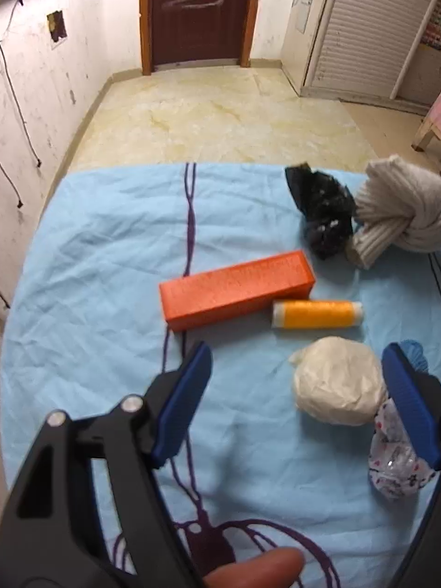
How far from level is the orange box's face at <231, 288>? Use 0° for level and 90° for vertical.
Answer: 2°
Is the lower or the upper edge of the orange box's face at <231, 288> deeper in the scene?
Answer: upper
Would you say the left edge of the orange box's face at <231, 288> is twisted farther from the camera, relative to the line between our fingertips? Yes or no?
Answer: no
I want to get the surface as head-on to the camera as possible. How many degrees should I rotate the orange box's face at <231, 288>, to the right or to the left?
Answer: 0°
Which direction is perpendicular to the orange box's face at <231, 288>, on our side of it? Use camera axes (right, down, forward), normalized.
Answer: [-0.03, -0.40, -0.92]
